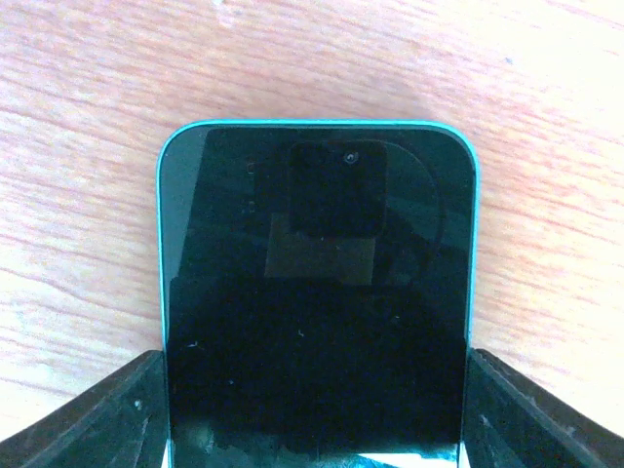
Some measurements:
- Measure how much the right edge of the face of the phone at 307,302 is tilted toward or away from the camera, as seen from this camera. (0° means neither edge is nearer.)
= Toward by 1°.
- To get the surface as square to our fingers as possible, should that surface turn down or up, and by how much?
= Turn it down by 19°.
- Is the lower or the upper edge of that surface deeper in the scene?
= Lower.
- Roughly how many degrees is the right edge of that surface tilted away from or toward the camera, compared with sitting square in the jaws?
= 0°.
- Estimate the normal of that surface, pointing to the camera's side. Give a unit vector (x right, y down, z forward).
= [0.00, 0.10, -0.99]
